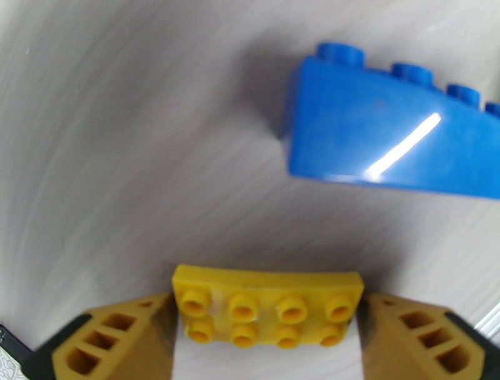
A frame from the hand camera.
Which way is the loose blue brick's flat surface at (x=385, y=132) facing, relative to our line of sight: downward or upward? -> Down
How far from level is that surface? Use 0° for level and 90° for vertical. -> 1 degree
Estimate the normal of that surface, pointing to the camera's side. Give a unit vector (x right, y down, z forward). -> x=-0.07, y=0.36, z=-0.93
